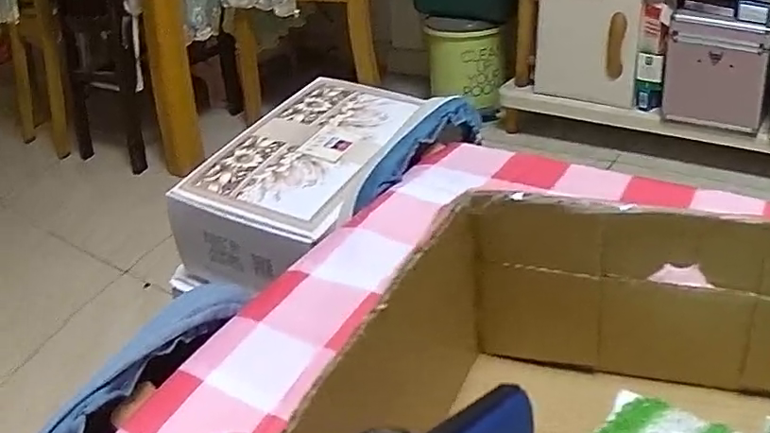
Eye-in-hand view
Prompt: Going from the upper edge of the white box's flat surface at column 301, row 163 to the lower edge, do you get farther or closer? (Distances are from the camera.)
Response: closer

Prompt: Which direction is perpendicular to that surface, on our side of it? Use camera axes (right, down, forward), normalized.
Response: x=-0.05, y=-0.82, z=-0.56

